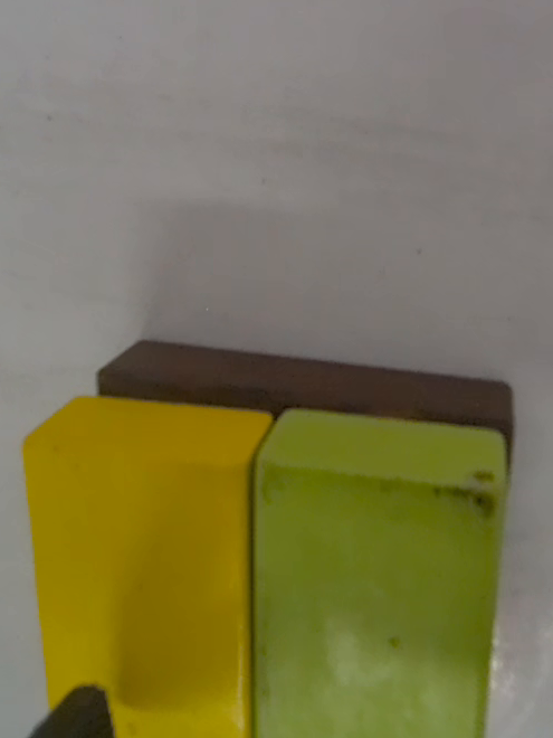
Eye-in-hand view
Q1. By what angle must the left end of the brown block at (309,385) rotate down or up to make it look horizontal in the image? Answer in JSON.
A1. {"turn": "down", "degrees": 5}

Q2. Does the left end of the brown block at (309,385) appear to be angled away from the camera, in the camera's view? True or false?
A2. true

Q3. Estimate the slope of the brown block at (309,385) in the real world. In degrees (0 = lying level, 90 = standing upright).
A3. 2°

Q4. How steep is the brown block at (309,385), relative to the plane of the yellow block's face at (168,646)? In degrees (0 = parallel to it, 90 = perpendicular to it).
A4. 3°

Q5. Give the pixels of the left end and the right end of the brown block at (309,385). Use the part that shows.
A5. (98,367) and (515,403)

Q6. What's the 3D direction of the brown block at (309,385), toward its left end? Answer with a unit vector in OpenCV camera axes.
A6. [-0.97, -0.08, 0.22]

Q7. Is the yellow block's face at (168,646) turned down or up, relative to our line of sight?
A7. down

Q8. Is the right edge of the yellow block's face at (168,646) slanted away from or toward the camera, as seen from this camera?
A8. toward

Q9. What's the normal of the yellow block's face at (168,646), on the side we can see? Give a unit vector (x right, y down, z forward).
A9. [-0.29, 0.32, -0.90]

